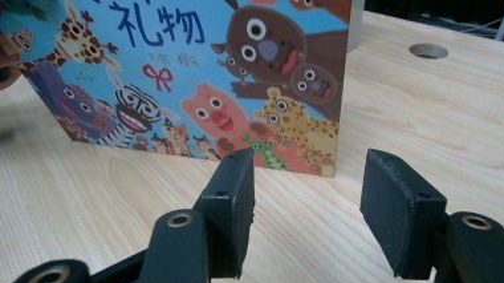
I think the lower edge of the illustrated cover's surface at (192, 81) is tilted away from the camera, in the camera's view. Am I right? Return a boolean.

true

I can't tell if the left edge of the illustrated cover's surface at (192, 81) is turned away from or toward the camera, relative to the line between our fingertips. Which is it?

away from the camera

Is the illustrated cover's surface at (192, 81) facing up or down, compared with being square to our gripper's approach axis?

down

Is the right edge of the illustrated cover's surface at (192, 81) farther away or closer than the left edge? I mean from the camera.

closer

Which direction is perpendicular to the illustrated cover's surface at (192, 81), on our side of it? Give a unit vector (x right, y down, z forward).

[-0.32, 0.62, -0.71]

